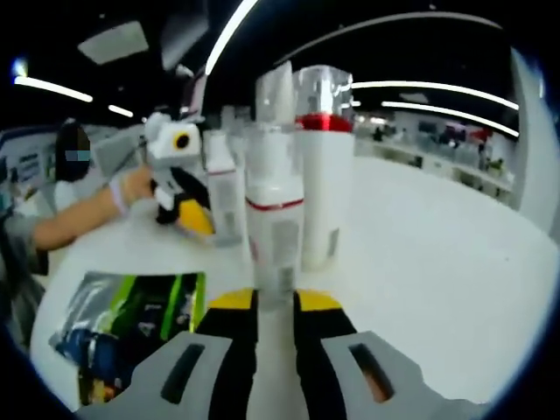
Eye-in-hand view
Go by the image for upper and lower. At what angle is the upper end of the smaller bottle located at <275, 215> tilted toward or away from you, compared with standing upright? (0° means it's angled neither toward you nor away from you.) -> 2 degrees away from me
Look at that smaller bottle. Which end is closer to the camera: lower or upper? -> The upper end
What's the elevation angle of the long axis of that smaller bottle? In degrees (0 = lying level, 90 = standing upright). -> 87 degrees
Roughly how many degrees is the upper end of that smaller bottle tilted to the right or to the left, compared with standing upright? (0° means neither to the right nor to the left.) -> 1 degree to the left
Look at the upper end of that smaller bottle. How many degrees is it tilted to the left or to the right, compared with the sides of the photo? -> 2 degrees to the left
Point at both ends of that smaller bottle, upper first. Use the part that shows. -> <271, 123> and <279, 308>
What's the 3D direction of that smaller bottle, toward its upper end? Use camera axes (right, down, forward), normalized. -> x=-0.03, y=-0.93, z=-0.38
